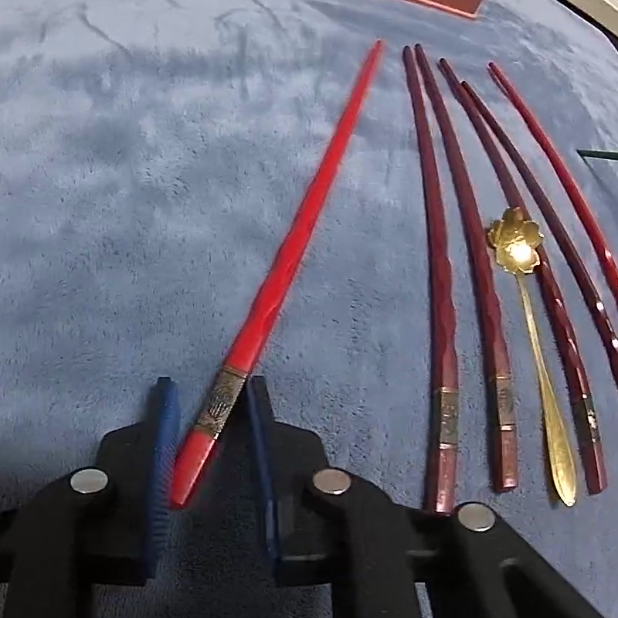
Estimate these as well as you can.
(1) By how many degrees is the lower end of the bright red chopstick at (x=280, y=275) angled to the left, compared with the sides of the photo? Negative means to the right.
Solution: 25
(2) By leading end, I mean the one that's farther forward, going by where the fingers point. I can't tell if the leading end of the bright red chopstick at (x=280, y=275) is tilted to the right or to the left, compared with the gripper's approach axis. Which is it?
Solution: right
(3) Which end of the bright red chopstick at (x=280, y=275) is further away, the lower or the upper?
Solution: upper
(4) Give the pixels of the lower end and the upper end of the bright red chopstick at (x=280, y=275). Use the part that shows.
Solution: (x=167, y=504) and (x=380, y=40)
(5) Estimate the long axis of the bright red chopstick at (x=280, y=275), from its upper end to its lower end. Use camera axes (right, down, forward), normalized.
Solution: [-0.31, 0.79, -0.53]
